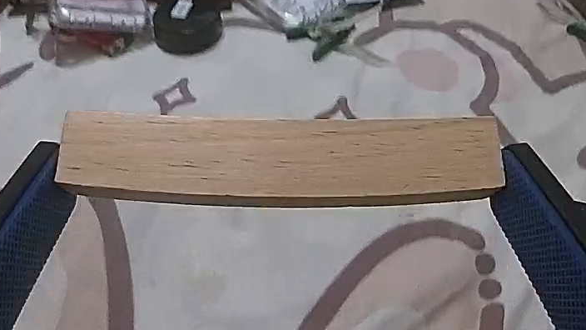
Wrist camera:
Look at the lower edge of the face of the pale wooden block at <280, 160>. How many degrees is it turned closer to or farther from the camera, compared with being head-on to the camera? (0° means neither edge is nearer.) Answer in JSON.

{"direction": "closer", "degrees": 15}

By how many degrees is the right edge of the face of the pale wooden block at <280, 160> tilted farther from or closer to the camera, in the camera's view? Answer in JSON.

{"direction": "farther", "degrees": 3}

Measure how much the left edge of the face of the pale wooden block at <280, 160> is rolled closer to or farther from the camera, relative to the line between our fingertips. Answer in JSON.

{"direction": "closer", "degrees": 3}

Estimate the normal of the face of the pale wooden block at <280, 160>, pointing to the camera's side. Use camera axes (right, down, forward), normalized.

[0.07, -0.26, -0.96]

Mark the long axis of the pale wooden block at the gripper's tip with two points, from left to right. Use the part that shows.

<57, 149> and <504, 159>

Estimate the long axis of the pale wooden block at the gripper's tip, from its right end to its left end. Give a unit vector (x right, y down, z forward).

[-1.00, -0.02, -0.07]

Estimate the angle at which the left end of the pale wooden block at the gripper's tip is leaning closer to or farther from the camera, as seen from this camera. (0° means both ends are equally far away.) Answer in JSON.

{"direction": "closer", "degrees": 3}

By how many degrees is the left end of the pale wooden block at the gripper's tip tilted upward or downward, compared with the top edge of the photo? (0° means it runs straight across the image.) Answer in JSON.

{"direction": "up", "degrees": 1}

